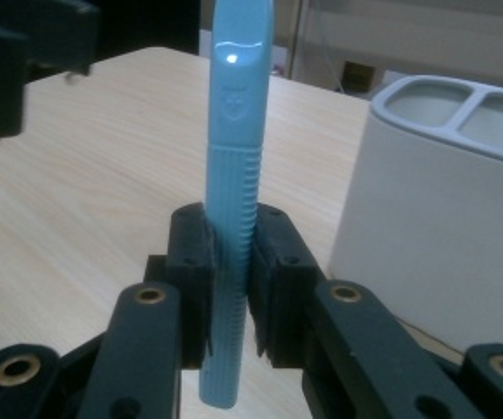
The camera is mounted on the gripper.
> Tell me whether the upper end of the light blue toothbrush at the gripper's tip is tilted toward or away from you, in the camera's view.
Toward
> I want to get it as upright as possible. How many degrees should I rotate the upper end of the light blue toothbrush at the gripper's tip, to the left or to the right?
Turn it 2 deg right
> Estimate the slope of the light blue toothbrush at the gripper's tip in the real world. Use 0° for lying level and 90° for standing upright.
75 deg
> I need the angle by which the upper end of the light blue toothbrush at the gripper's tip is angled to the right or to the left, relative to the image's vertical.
2 deg right
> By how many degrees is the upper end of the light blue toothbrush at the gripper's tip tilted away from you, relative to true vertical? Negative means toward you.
15
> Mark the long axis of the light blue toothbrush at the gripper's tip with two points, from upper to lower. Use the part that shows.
column 241, row 0 and column 224, row 407
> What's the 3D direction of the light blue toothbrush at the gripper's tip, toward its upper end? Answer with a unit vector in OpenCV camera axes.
x=0.06, y=-0.91, z=-0.41
